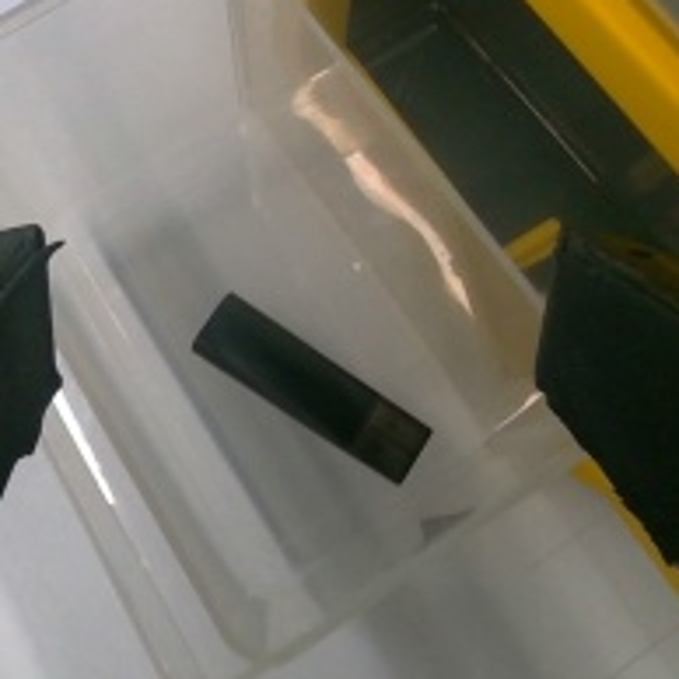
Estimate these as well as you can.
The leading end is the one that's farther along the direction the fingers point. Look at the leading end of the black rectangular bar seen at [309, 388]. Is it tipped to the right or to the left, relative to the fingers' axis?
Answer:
to the left
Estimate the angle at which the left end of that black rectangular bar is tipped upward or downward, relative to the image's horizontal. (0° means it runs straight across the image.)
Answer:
34 deg upward
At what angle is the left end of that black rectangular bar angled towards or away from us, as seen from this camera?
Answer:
2 deg away from us
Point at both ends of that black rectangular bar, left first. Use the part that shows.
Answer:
[209, 319] and [414, 460]
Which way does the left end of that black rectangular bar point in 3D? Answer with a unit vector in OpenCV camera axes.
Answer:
x=-0.83, y=-0.55, z=0.04
